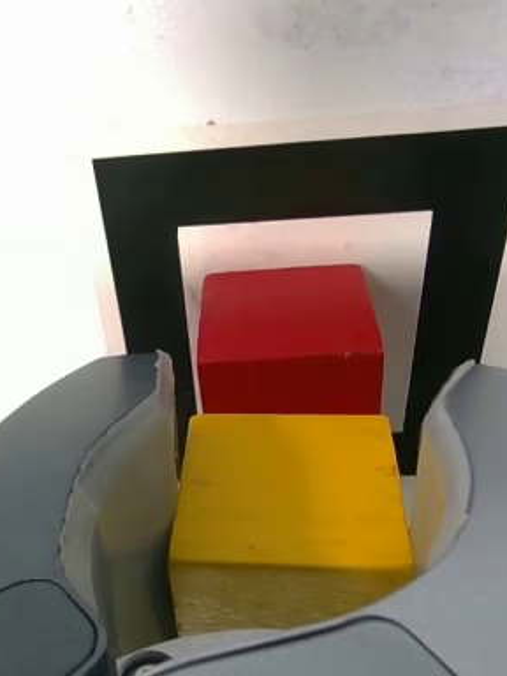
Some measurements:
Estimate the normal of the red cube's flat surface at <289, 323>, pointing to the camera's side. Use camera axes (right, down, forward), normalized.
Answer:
[-0.07, -0.82, -0.57]
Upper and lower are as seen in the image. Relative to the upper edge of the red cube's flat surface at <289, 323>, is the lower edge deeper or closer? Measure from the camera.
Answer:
closer
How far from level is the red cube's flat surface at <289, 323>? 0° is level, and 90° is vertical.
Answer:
88°
